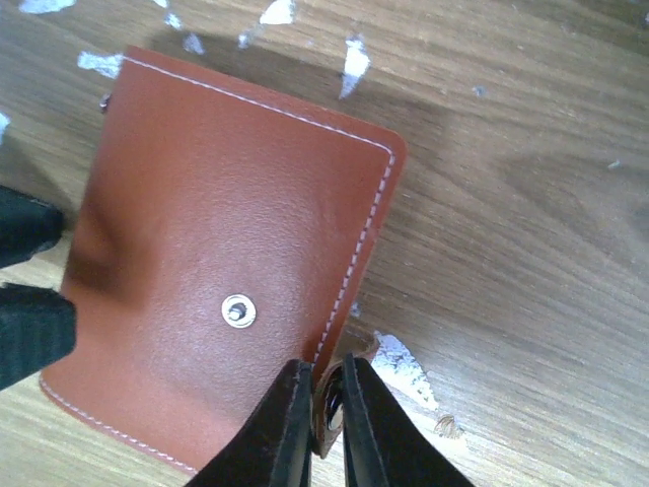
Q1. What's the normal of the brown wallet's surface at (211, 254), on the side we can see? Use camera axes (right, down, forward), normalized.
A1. [-0.22, 0.14, -0.97]

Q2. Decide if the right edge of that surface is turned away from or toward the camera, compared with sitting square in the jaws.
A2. Toward.

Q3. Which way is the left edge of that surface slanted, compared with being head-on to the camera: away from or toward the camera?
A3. Away.

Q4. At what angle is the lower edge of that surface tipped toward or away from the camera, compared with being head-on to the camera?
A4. 11 deg away.

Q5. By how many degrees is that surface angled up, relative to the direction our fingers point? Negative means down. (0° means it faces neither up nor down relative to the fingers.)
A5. 18

